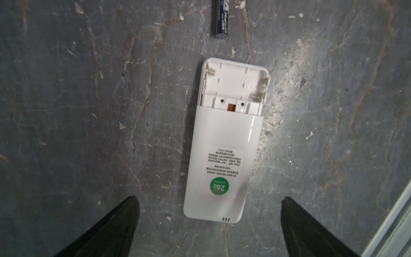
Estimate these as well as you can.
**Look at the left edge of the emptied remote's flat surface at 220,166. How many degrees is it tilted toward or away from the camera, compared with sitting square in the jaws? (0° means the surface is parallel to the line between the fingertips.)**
0°

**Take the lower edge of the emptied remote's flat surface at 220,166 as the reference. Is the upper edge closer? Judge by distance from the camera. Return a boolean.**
true

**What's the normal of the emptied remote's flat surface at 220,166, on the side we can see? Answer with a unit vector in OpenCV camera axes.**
x=0.00, y=0.22, z=-0.98

